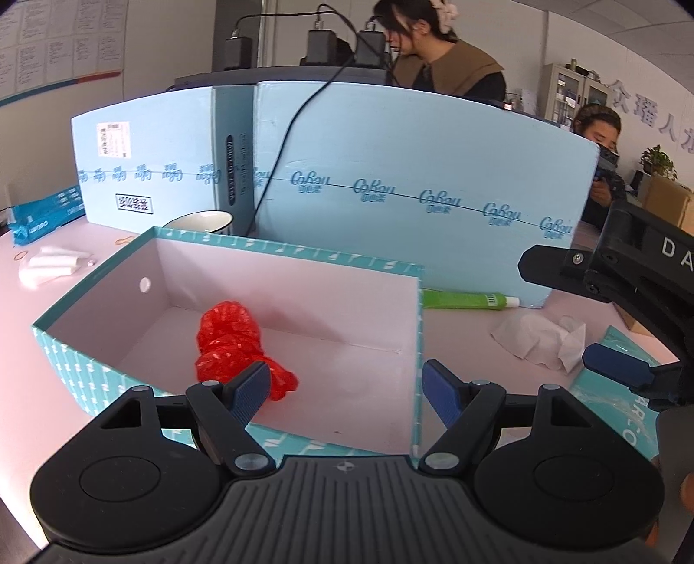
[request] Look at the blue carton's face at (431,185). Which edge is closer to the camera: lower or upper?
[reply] upper
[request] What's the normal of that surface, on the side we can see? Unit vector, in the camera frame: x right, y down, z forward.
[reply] (-0.20, 0.50, -0.84)
